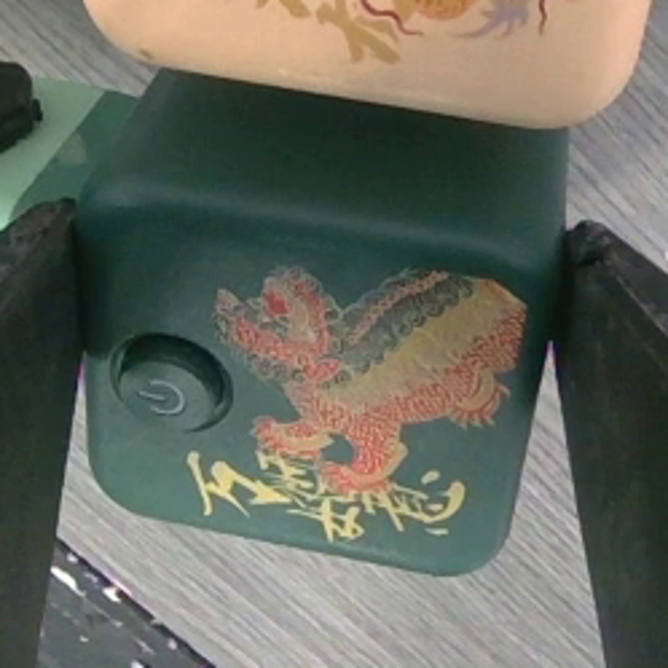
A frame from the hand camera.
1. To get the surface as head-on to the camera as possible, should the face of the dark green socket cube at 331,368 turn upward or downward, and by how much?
Turn it up by 41 deg
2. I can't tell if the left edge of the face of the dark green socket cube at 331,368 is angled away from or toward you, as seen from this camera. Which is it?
Away
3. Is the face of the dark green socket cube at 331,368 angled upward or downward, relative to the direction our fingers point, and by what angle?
Up by 22 deg
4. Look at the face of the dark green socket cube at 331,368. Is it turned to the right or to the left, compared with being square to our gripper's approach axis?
Left
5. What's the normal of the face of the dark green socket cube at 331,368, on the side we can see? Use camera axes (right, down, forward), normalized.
[-0.21, 0.62, -0.75]
